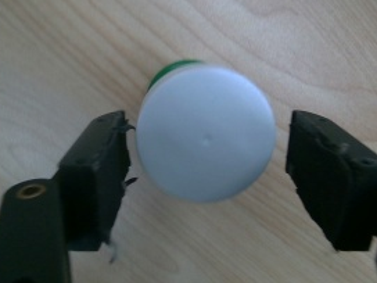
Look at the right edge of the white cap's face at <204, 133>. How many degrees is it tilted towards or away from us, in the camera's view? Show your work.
Normal (right, down, forward): [0.08, 0.31, -0.95]
Result: 8 deg away
